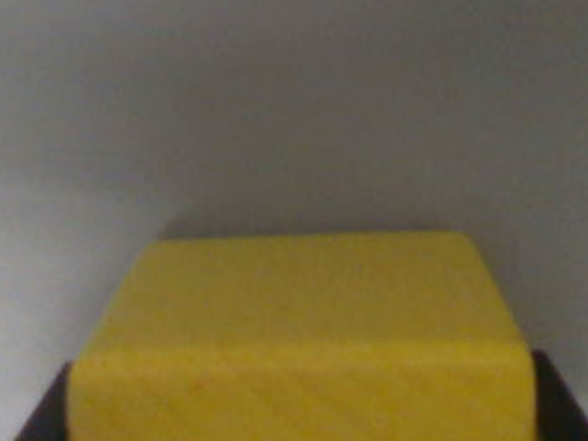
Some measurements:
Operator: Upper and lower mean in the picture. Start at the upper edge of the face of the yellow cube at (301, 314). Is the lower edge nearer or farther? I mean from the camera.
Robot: Nearer
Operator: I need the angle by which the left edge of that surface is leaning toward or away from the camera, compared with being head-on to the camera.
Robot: 3° away
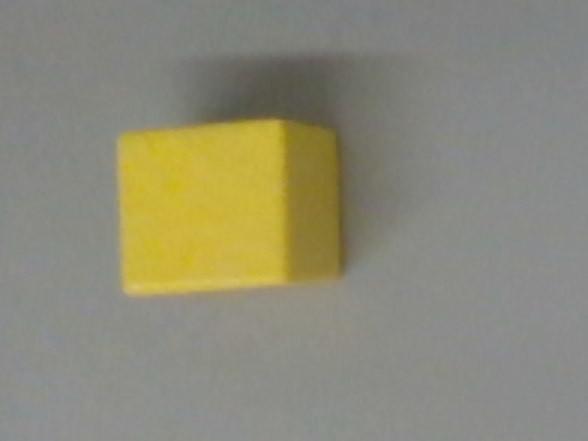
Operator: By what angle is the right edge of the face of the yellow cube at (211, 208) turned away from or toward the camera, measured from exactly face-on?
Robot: 21° toward
